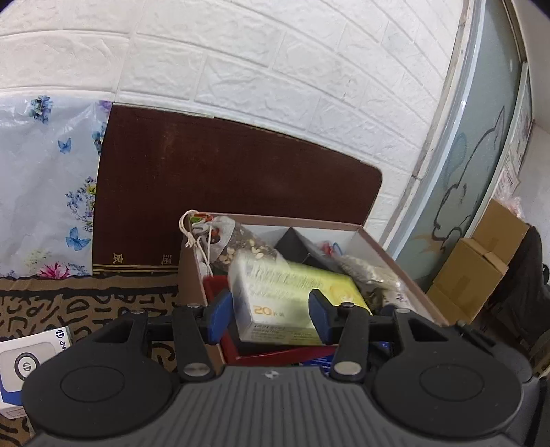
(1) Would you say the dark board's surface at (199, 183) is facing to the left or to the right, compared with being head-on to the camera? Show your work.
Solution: Normal (right, down, forward): [0.45, 0.49, -0.75]
Result: right
